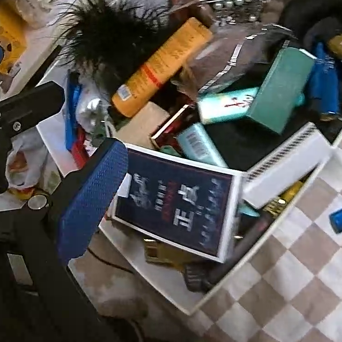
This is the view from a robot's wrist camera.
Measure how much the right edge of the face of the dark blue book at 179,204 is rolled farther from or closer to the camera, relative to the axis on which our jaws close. closer by 16°
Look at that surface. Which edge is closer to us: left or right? right
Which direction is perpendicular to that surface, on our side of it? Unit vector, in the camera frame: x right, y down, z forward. [-0.52, -0.05, -0.85]
